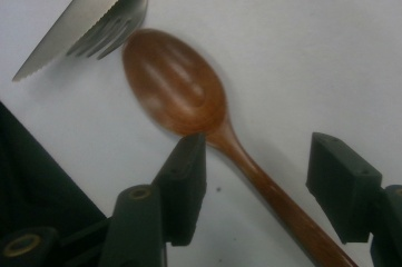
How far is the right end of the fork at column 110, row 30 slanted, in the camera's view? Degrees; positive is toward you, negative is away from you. -4
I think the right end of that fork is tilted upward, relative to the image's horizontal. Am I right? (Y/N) Y
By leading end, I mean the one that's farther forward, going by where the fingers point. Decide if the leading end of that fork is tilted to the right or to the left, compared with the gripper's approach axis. To the right
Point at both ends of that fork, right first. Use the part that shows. column 150, row 5 and column 69, row 57
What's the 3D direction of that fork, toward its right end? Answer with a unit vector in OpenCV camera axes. [0.78, -0.63, 0.09]
